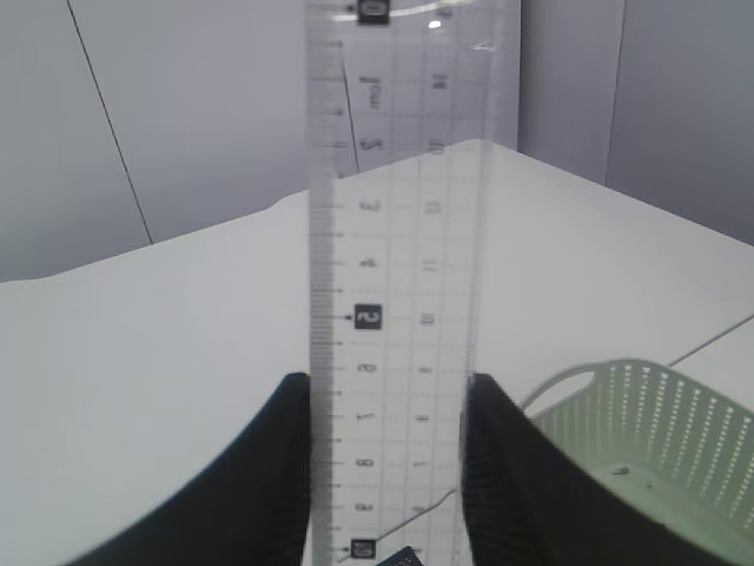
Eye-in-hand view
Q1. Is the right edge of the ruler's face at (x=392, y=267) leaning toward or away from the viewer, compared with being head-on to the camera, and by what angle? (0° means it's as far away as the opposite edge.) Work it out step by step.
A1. Normal (right, down, forward): [0.02, 0.27, -0.96]
Result: away from the viewer by 3°

